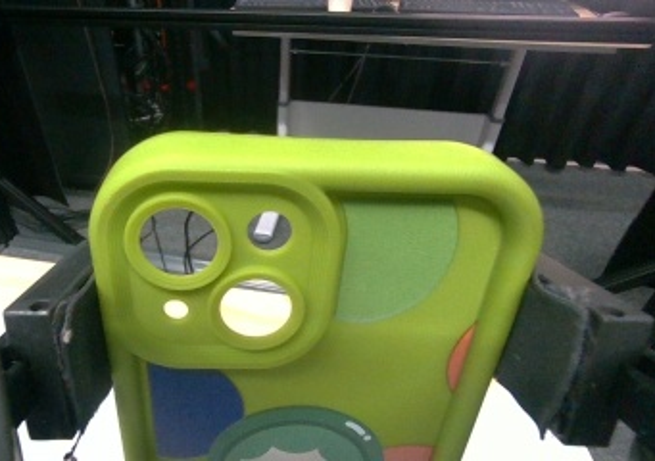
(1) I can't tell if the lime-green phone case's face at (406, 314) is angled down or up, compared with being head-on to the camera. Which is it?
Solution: down
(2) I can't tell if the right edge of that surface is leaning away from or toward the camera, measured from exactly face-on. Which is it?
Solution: away
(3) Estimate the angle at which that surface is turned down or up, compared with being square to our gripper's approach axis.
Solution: 4° down
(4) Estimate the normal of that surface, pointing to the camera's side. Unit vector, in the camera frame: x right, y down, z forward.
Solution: (0.17, 0.37, -0.91)
